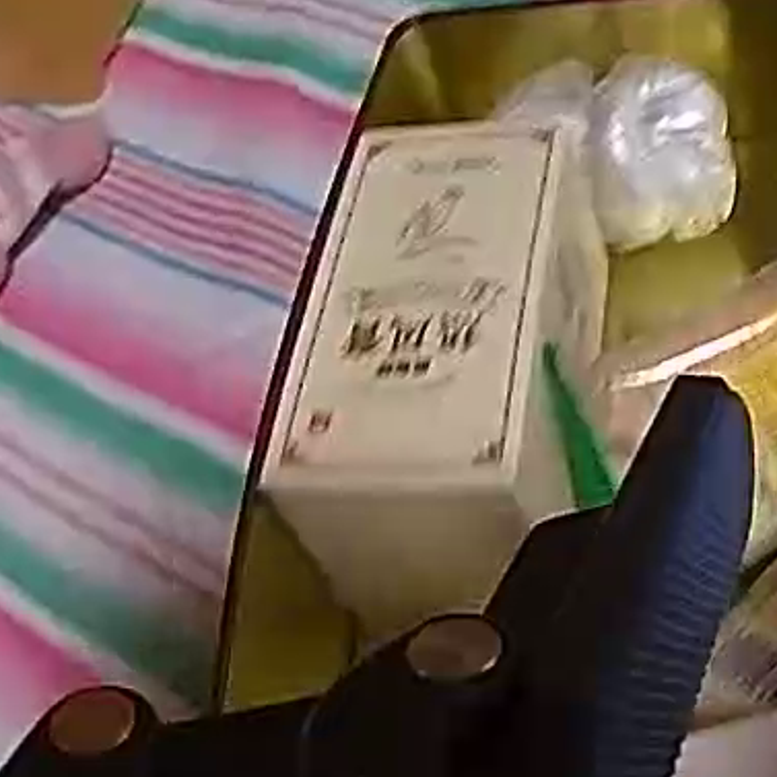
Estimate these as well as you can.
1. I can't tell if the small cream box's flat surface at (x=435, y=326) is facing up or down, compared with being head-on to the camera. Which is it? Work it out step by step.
Normal (right, down, forward): x=-0.33, y=-0.60, z=-0.73
Result: up
